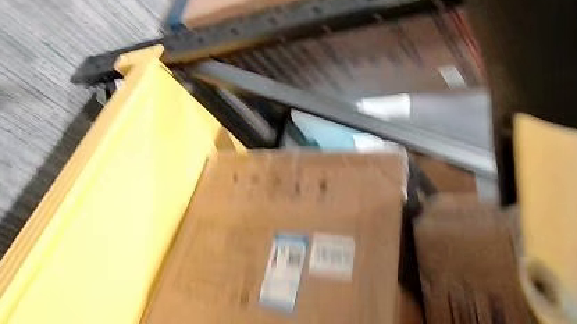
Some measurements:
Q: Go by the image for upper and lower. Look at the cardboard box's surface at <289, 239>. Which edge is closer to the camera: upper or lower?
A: lower
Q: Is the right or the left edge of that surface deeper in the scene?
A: left
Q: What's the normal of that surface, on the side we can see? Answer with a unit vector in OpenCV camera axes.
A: (-0.51, -0.47, -0.72)
